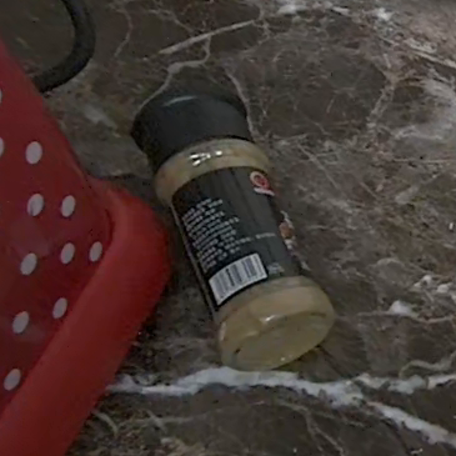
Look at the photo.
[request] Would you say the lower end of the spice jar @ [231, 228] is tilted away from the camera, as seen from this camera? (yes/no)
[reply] no
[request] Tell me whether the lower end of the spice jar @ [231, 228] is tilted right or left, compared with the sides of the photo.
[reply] right
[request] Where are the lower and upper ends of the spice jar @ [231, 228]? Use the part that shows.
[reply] [281, 366] and [179, 83]
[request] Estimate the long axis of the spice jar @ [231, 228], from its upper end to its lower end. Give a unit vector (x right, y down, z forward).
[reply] [0.27, 0.82, -0.51]
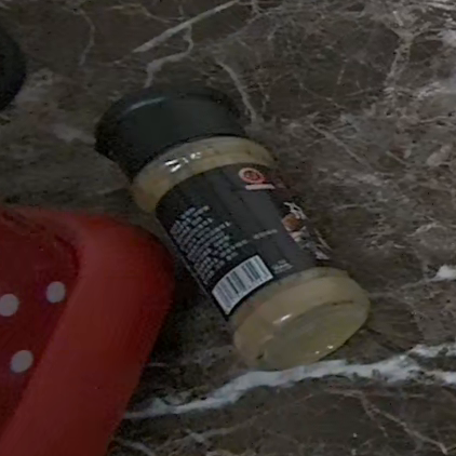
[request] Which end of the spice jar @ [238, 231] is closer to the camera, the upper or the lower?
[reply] lower
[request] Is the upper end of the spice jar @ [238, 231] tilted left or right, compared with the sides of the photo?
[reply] left
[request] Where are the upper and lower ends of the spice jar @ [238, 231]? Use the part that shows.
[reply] [147, 89] and [319, 359]
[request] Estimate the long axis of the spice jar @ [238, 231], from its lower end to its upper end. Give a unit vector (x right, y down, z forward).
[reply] [-0.38, -0.77, 0.52]
